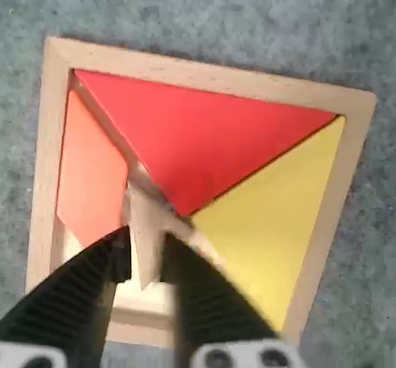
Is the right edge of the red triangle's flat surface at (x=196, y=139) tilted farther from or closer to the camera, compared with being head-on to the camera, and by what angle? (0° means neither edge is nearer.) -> Farther by 5 degrees.
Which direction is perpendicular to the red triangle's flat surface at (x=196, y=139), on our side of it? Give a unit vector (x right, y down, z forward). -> x=0.10, y=0.24, z=-0.96
